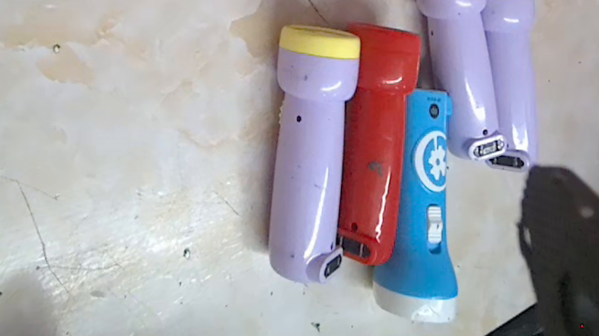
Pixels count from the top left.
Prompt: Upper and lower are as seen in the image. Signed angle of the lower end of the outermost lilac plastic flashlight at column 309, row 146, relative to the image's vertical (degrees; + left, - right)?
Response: 4

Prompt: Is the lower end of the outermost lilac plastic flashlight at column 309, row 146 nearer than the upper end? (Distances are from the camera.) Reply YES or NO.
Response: NO

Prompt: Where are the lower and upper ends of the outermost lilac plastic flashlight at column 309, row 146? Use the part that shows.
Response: column 300, row 282 and column 318, row 27

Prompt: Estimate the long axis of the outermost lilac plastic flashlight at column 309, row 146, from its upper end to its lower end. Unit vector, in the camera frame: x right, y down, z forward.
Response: (-0.10, 0.95, 0.30)

